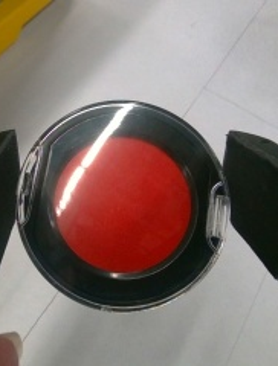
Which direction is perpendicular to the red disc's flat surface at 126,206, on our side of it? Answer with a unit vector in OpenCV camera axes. (0.11, -0.21, -0.97)
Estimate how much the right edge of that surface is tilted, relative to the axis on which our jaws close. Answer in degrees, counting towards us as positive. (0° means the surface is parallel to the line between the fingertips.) 0
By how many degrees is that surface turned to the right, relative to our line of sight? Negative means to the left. 4
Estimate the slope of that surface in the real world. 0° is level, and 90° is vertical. 14 degrees
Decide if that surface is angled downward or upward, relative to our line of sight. up
